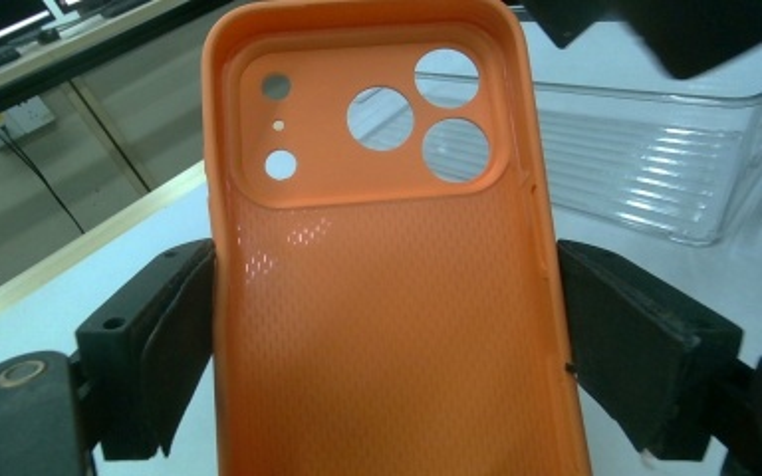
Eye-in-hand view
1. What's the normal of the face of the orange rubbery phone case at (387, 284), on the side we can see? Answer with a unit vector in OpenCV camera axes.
x=0.10, y=-0.16, z=-0.98
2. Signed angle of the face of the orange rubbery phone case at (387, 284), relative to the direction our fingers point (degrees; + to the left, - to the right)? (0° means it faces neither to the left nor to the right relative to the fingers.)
-1
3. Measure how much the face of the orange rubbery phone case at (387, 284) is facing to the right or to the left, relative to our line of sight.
7° right
